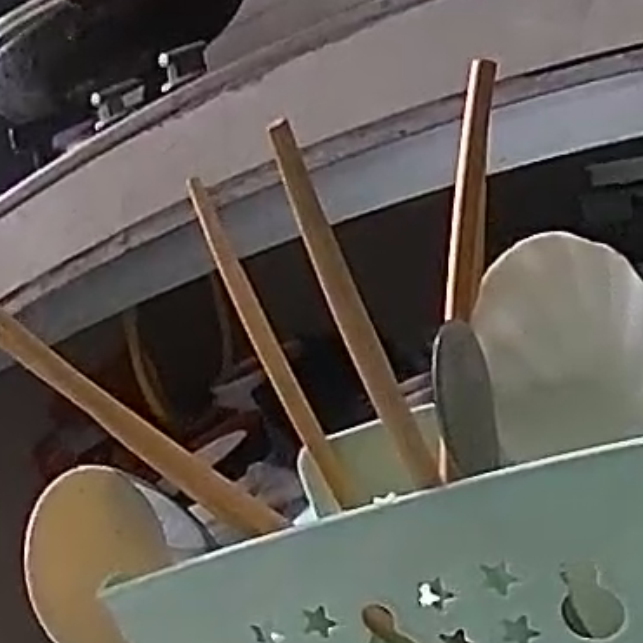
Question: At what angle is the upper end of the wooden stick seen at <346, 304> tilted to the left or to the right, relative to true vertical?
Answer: left by 7 degrees

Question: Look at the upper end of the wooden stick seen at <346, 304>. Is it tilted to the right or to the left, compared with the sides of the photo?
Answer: left

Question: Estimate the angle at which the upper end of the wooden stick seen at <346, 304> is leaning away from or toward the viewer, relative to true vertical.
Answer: toward by 23 degrees

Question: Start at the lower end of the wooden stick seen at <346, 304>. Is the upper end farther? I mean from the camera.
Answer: no

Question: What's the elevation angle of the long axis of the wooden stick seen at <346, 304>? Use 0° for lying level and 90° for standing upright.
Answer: 66 degrees

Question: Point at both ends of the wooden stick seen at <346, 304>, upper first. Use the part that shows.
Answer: <275, 121> and <429, 485>

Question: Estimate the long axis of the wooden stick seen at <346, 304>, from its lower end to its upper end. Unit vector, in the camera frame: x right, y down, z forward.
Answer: x=-0.40, y=-0.76, z=-0.52

